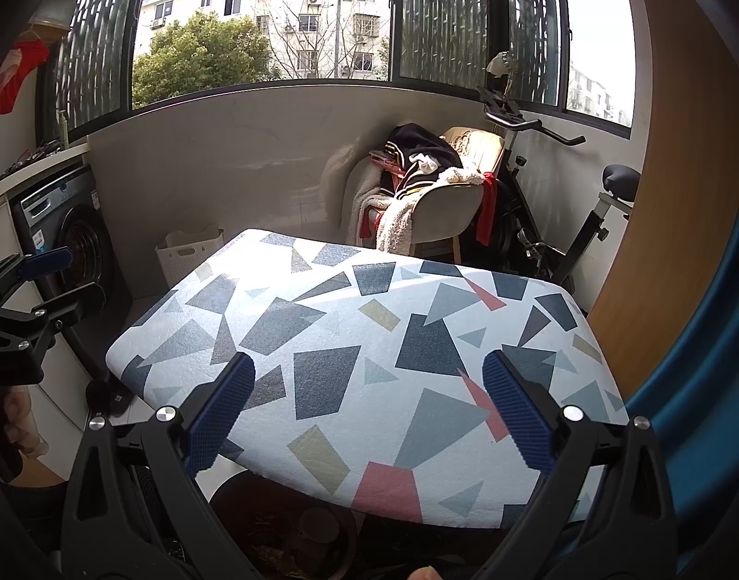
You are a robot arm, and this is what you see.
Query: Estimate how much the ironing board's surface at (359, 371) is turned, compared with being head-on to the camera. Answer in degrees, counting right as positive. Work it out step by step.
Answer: Normal (right, down, forward): [0.04, -0.81, -0.58]
Result: 1
